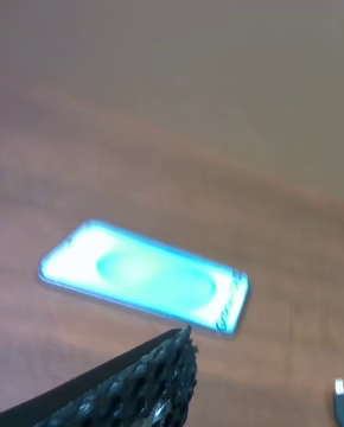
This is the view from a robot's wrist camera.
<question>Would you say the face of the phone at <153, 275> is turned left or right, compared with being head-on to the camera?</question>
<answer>right</answer>
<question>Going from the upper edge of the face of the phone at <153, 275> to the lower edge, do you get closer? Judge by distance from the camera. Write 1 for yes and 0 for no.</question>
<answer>1</answer>
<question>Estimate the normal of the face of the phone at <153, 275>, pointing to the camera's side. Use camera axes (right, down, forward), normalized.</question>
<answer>[0.21, -0.79, -0.57]</answer>
